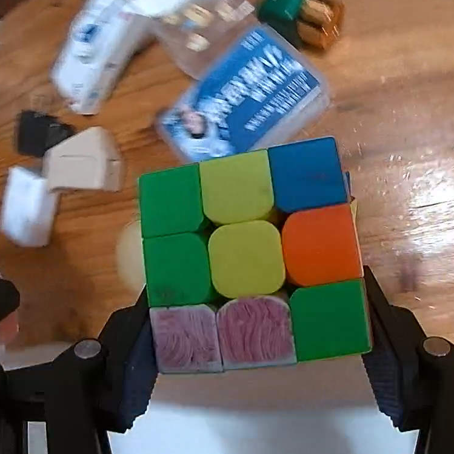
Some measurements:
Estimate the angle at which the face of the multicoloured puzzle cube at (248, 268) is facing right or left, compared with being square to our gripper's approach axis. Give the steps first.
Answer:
Normal (right, down, forward): x=-0.21, y=-0.12, z=-0.97
Fingers: x=0.09, y=-0.38, z=0.92
Result: Left by 8°
